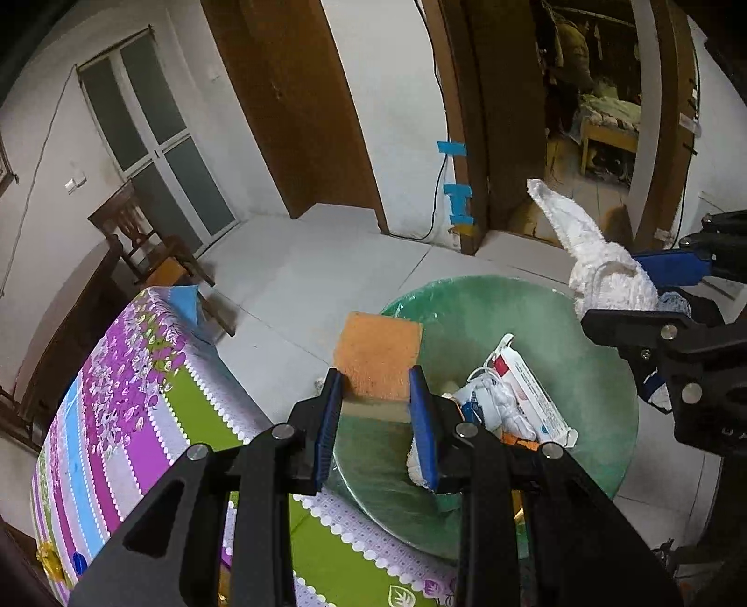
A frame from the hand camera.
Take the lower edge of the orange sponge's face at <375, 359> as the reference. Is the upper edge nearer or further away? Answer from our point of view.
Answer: Further away
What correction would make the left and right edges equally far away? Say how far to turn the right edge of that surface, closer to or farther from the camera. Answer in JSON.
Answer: {"turn": "farther", "degrees": 1}
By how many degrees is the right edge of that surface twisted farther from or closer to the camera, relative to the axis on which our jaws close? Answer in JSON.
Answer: {"direction": "closer", "degrees": 1}
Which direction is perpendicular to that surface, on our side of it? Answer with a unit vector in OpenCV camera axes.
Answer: (-0.01, -0.66, -0.75)
